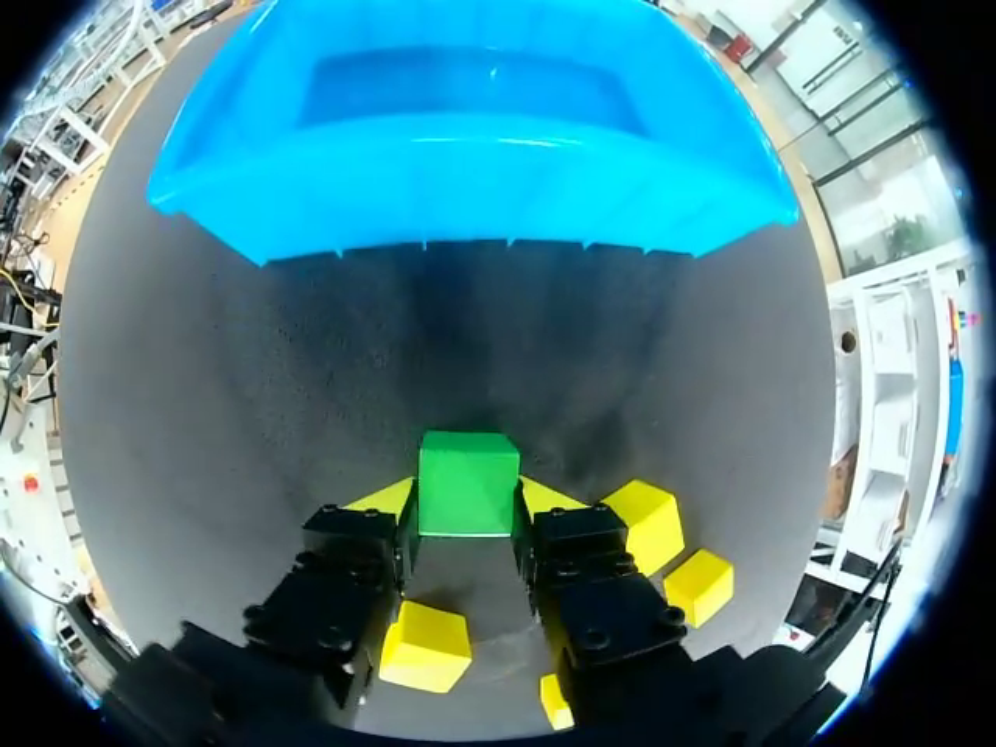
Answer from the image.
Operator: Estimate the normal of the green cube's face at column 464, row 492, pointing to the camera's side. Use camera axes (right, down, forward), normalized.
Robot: (0.13, -0.16, -0.98)
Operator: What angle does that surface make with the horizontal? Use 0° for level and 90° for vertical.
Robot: 7 degrees
